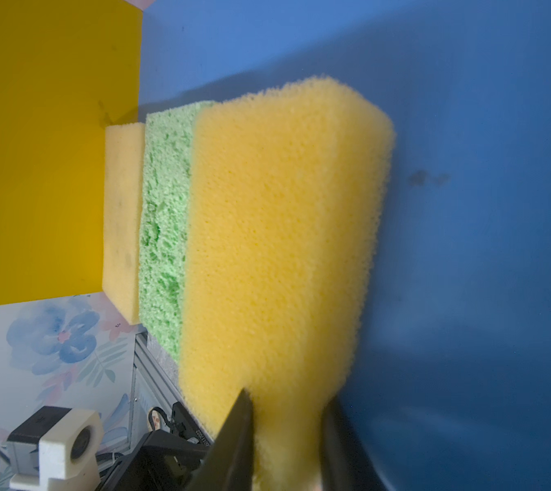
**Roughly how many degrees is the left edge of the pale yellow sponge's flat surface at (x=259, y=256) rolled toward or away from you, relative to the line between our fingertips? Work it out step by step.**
Normal (right, down, forward): [-0.66, 0.01, -0.75]
Line between the fingertips: [1.00, 0.00, -0.03]
Result: 39° away.

